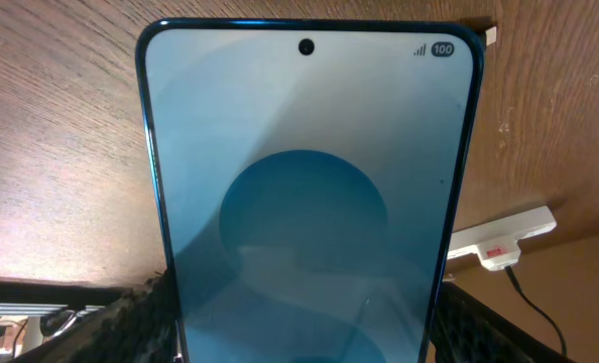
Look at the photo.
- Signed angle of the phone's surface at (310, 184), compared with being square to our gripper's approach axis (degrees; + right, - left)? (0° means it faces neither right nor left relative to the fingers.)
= -1
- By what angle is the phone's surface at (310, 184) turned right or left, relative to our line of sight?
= 1° left
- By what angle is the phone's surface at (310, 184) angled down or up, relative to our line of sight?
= 22° down
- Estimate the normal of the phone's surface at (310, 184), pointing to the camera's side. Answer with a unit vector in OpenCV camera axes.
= x=-0.04, y=0.37, z=-0.93
